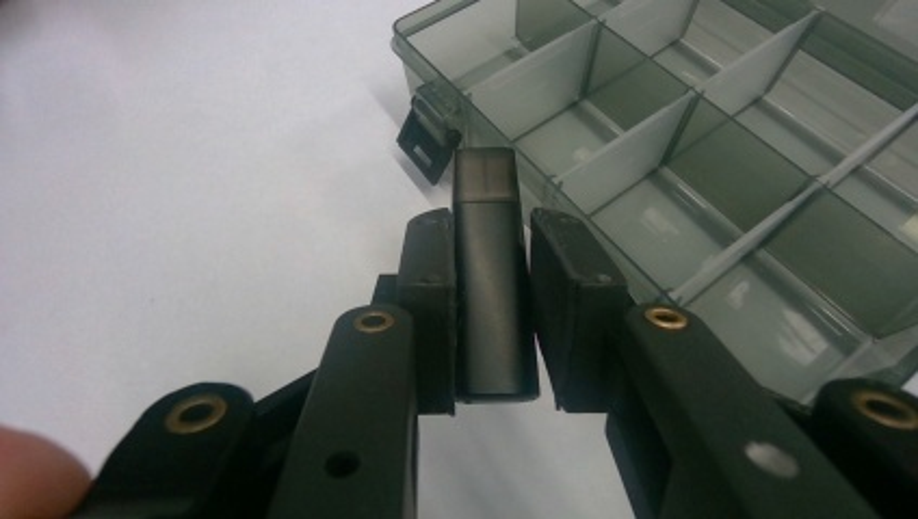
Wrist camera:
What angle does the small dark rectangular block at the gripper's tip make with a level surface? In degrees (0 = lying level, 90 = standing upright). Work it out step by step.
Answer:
Ends: upper (x=485, y=146); lower (x=500, y=401)
Axis, lower to upper (right, down, forward): [-0.02, -0.86, 0.51]
Up: [-0.07, -0.44, -0.90]
Result: 5°
